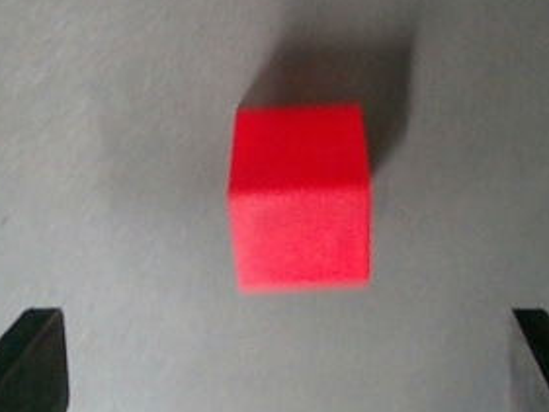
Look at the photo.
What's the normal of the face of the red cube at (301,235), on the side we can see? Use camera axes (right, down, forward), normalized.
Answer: x=0.00, y=0.62, z=-0.78
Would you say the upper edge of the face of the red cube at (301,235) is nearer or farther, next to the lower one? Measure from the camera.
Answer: Nearer
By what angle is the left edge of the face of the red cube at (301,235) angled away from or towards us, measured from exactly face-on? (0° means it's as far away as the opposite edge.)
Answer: 2 degrees towards
